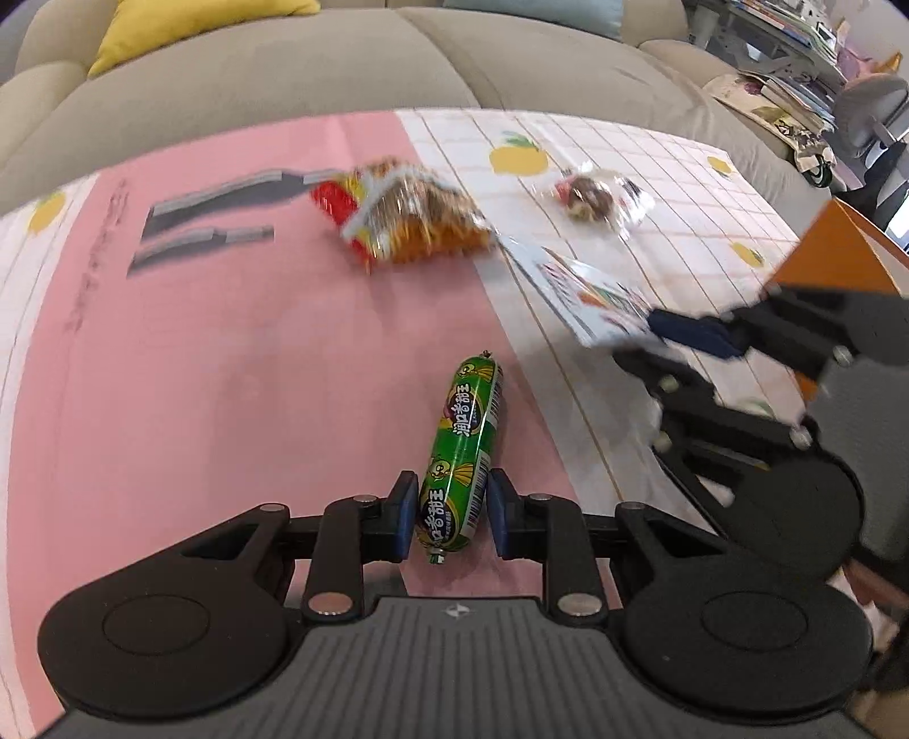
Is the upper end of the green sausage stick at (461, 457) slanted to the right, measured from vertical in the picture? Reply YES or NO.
YES

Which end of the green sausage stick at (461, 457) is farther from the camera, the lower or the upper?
the upper end

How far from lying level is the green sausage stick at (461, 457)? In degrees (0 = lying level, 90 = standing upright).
1°

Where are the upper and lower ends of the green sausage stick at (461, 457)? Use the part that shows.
(485, 350) and (436, 564)

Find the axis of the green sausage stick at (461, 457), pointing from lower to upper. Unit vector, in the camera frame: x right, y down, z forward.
(0.21, -0.83, 0.52)

